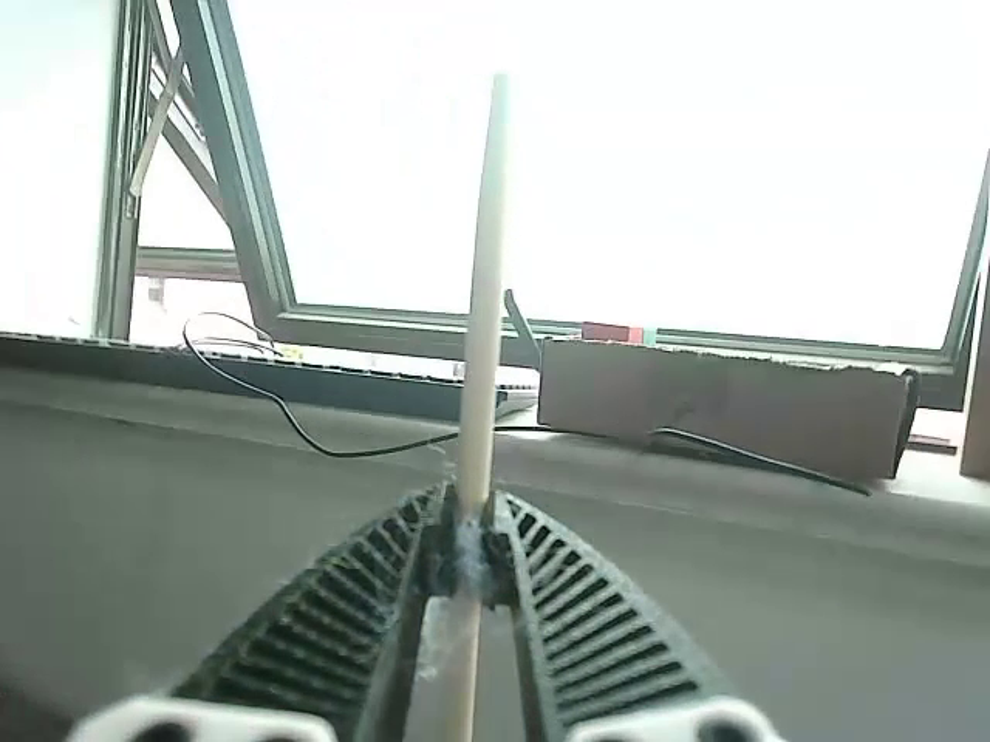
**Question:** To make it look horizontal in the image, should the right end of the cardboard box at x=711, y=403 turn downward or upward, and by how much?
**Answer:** Turn it up by 10 deg.

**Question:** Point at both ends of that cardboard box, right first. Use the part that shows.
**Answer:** x=912, y=437 and x=539, y=373

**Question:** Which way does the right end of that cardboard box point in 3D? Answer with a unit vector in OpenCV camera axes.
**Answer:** x=0.90, y=0.16, z=-0.40

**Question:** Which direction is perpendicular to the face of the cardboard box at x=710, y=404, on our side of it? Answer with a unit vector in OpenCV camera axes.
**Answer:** x=-0.42, y=0.07, z=-0.91

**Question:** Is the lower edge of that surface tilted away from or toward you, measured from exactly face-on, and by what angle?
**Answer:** Away by 6 deg.

